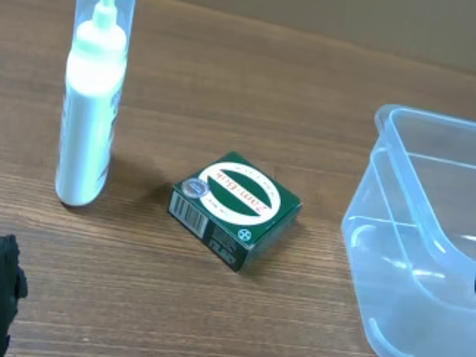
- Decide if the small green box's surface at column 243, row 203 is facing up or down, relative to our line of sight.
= Up.
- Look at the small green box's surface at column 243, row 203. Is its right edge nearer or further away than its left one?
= Further away.
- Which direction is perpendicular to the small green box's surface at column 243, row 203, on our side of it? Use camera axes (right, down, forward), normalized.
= [0.25, -0.70, -0.67]
